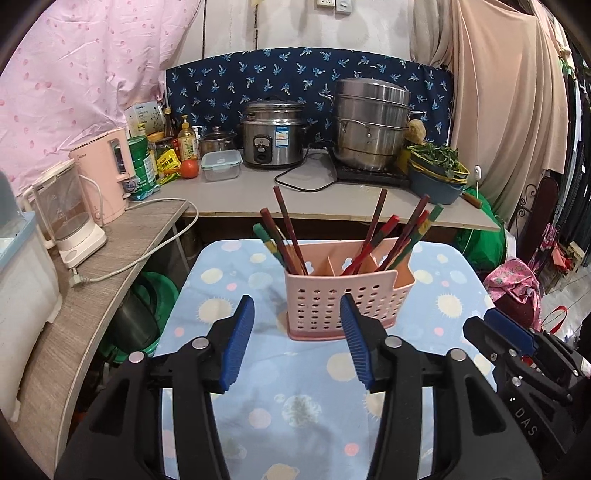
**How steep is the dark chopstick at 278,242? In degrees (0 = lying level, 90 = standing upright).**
71°.

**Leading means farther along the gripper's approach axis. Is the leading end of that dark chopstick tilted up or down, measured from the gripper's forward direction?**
Down.

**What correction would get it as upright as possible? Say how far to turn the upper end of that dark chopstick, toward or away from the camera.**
Turn it 3° away from the camera.

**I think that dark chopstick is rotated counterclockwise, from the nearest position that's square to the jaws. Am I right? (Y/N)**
Y

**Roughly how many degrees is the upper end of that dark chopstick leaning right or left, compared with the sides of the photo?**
26° left.

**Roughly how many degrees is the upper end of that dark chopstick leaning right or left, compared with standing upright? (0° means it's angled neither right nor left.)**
19° left.

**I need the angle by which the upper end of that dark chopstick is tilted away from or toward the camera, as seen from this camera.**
38° toward.

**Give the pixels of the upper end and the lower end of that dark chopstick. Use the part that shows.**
262,208 and 295,275

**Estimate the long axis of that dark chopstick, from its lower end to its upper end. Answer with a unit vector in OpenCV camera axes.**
(-0.31, -0.73, -0.61)

